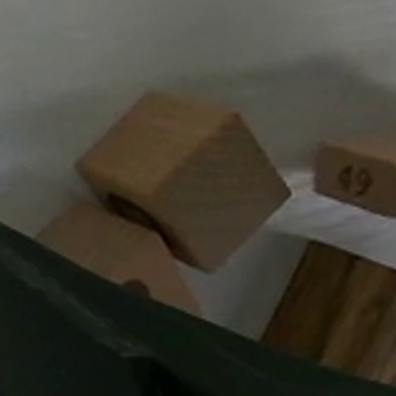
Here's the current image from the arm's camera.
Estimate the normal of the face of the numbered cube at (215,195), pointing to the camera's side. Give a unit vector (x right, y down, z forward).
[0.63, 0.24, -0.74]
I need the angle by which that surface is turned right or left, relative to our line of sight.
Right by 41°
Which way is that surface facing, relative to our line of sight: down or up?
Down
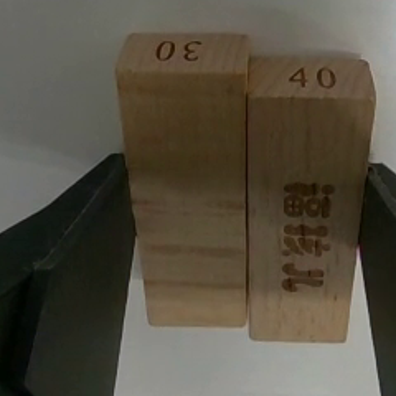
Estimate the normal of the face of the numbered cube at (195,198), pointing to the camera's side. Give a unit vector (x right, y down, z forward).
[-0.09, 0.68, -0.73]
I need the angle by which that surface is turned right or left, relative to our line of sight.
Left by 7°
